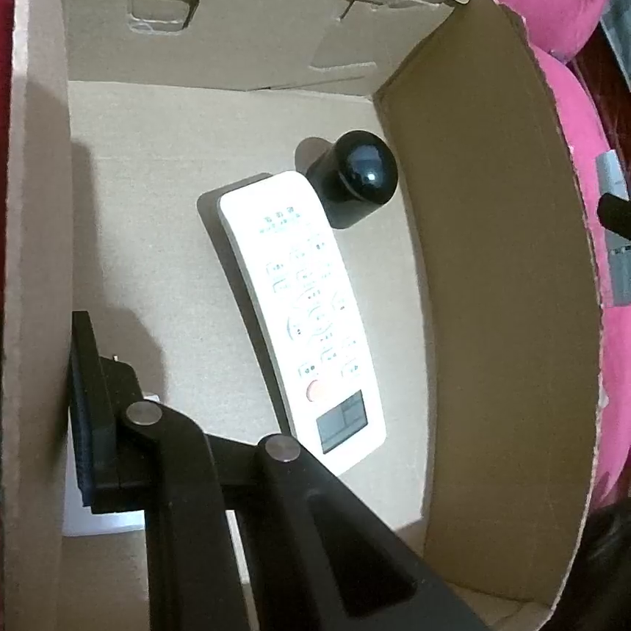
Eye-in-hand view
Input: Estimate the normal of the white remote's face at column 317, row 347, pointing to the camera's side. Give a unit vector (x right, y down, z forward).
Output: (0.55, -0.02, -0.84)
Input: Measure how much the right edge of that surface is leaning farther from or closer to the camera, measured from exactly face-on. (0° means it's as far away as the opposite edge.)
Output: Farther by 34 deg.
